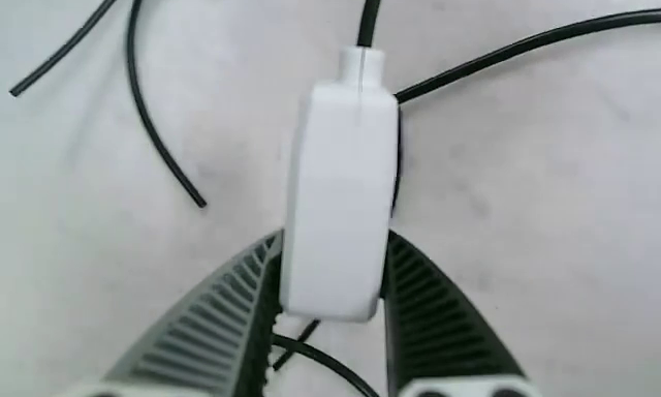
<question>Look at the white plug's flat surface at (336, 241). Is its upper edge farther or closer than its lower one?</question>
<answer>Closer.</answer>
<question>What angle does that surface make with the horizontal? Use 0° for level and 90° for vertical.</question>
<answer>14 deg.</answer>
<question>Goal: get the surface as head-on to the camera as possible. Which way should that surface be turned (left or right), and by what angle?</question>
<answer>Turn it 2 deg left.</answer>
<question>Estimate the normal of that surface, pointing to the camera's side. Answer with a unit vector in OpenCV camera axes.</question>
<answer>[0.02, 0.19, -0.98]</answer>
